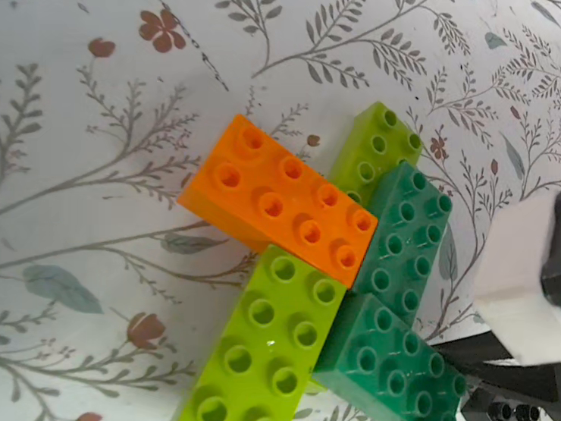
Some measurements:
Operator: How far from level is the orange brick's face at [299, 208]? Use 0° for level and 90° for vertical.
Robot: 5 degrees
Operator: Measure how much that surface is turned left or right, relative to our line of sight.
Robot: right by 21 degrees
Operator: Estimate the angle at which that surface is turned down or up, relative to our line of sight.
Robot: up by 16 degrees
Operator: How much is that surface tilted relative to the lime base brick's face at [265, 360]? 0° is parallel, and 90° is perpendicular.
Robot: 6 degrees
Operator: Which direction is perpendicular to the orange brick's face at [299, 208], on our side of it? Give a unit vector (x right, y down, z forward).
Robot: (0.32, -0.26, -0.91)
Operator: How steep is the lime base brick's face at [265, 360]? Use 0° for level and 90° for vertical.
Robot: 10 degrees
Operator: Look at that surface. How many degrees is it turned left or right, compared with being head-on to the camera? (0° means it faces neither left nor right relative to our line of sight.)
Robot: right by 12 degrees
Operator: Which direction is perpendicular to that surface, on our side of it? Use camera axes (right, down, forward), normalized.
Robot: (0.24, -0.33, -0.91)
